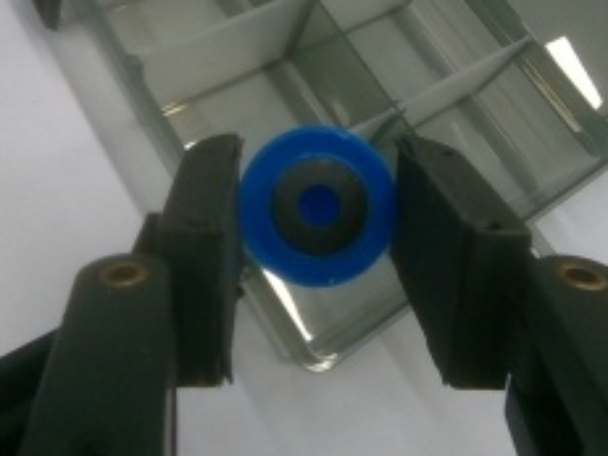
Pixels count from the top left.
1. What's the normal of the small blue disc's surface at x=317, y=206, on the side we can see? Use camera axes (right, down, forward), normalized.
[0.08, 0.19, -0.98]
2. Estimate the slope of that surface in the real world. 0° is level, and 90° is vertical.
28°
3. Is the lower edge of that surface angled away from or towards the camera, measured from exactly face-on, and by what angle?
away from the camera by 9°
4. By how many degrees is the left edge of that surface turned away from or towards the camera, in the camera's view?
towards the camera by 6°
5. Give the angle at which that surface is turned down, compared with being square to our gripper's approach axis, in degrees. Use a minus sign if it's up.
-15
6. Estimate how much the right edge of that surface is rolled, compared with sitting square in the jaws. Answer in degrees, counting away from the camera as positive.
0
